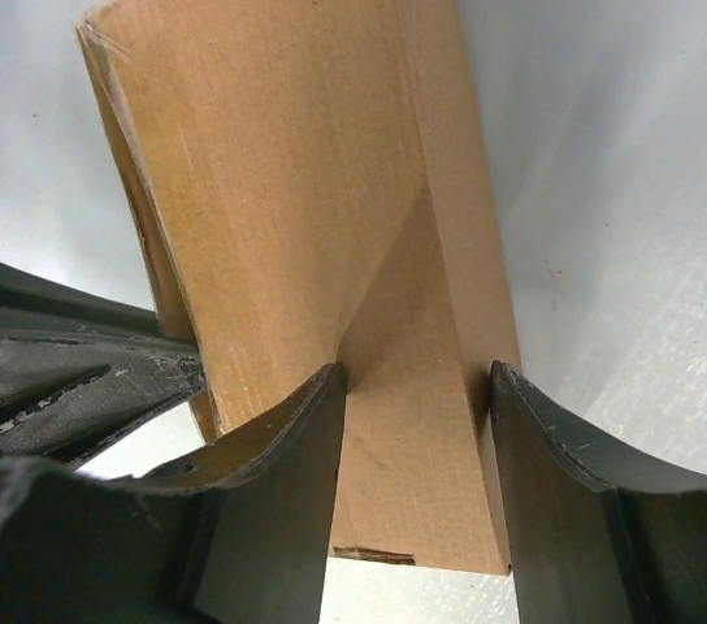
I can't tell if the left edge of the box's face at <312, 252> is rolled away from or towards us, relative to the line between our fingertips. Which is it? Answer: away
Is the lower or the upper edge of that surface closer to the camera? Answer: upper
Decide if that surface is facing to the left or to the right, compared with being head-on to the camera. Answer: left
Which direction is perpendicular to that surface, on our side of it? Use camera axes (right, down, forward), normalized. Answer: x=-0.42, y=0.30, z=-0.86
